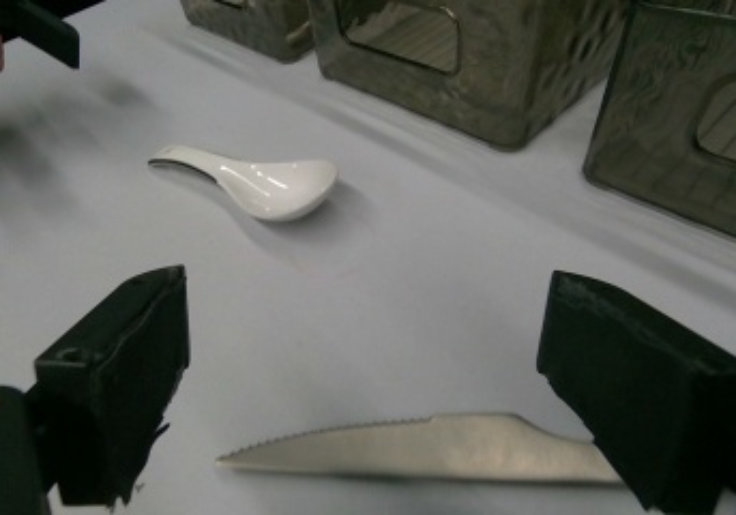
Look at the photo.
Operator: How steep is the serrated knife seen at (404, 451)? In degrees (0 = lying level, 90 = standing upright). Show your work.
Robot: Ends: right (614, 448); left (218, 453)
Axis, left to right (right, down, forward): x=0.99, y=-0.09, z=-0.08
Up: x=-0.11, y=-0.64, z=-0.76
Result: 0°
